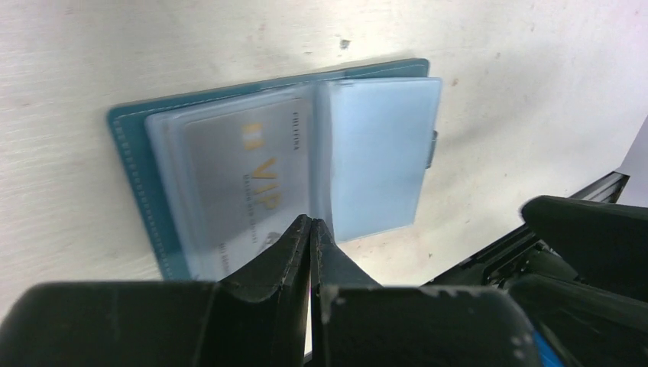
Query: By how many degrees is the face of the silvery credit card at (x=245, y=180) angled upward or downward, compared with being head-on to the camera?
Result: Down by 25 degrees.
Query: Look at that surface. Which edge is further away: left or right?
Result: Right.
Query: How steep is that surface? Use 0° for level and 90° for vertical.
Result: 1 degree.
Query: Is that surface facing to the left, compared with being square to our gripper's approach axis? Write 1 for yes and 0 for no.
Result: 0
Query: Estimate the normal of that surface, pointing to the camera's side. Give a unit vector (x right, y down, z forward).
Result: (0.54, 0.41, -0.73)
